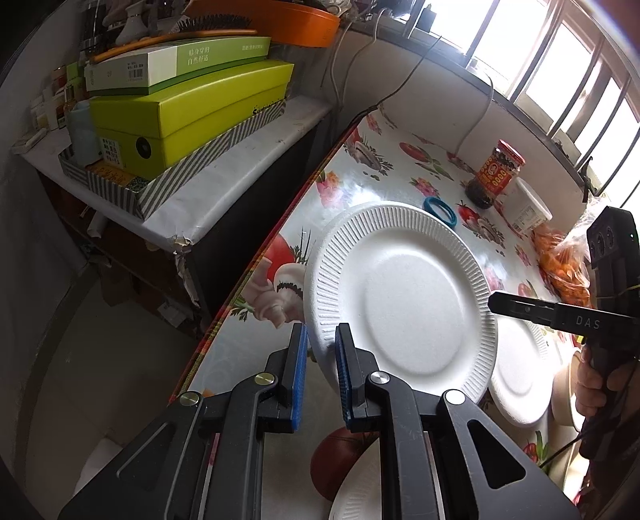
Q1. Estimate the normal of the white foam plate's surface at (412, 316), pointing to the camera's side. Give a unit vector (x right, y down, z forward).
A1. x=0.28, y=-0.48, z=-0.83

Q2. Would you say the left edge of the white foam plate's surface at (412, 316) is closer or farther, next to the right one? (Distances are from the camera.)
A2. Closer.

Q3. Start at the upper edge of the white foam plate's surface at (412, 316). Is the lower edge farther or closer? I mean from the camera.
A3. Closer.

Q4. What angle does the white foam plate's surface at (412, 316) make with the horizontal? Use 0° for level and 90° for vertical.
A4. 6 deg.

